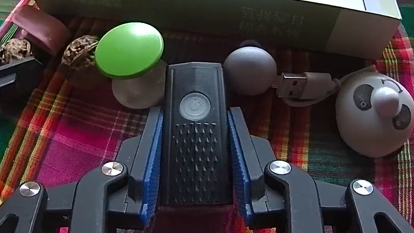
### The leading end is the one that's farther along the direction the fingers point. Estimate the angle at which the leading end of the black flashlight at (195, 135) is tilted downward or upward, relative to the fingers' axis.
43 degrees upward

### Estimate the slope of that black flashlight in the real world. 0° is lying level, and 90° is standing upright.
7 degrees

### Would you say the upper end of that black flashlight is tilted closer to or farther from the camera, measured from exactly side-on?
farther from the camera

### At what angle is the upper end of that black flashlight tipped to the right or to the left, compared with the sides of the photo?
2 degrees to the left

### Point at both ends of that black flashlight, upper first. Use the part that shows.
(193, 62) and (197, 207)

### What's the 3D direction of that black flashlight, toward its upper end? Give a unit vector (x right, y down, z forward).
(-0.05, -0.95, 0.30)

